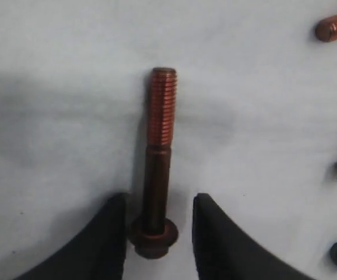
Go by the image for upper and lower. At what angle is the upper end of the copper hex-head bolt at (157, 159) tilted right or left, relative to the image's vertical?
4° right
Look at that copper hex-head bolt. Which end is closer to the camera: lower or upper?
The upper end
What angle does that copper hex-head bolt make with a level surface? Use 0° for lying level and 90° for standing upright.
6°
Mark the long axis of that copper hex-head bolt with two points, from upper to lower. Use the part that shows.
(164, 67) and (150, 258)
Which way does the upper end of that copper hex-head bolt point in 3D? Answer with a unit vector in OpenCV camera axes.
(0.08, -0.93, -0.35)
